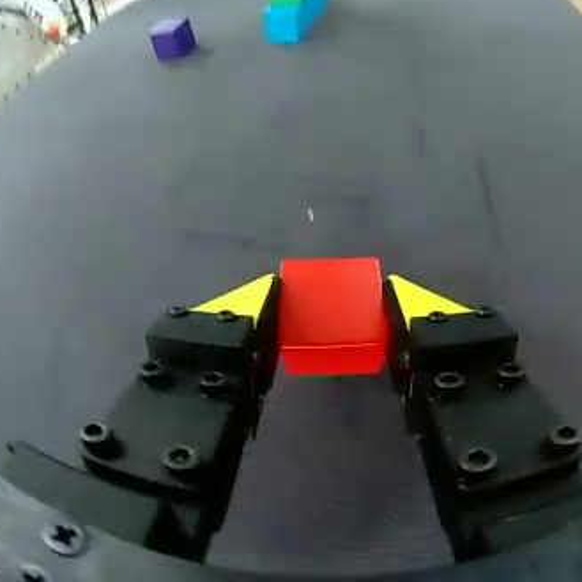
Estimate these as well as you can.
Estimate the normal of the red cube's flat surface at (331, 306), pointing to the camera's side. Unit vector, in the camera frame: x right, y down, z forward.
x=-0.14, y=-0.54, z=-0.83
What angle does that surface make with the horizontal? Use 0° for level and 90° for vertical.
6°
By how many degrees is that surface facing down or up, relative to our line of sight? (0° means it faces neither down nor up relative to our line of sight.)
up by 30°
